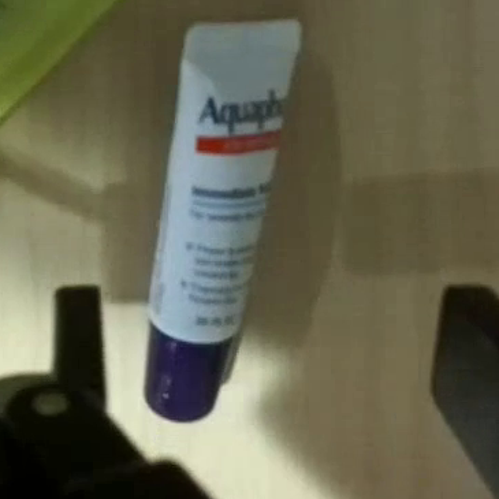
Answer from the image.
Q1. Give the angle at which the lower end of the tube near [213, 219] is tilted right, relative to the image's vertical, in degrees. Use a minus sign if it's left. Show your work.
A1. Ends: lower [176, 421]; upper [251, 13]
Result: -10

